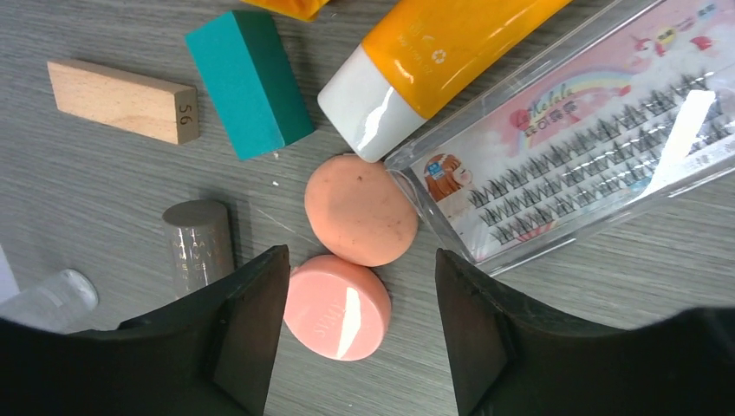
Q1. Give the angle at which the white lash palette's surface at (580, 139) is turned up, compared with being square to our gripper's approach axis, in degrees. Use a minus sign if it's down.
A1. 24

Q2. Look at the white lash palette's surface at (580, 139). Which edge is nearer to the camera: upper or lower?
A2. upper

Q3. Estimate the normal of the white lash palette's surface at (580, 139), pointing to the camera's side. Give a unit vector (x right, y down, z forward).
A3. x=-0.31, y=0.40, z=-0.86

